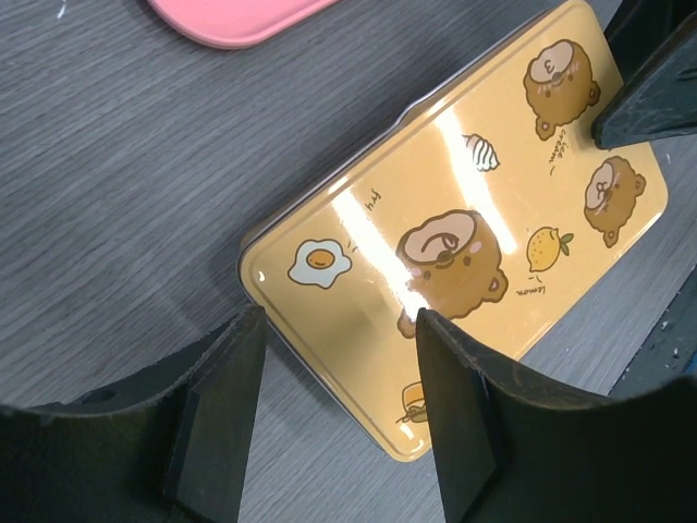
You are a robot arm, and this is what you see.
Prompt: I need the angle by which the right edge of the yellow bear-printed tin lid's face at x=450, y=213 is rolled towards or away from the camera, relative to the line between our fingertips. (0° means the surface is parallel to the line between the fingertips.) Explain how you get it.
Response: Normal (right, down, forward): [0.34, 0.14, -0.93]
Line between the fingertips: [1.00, 0.00, 0.01]
Result: 19 degrees away from the camera

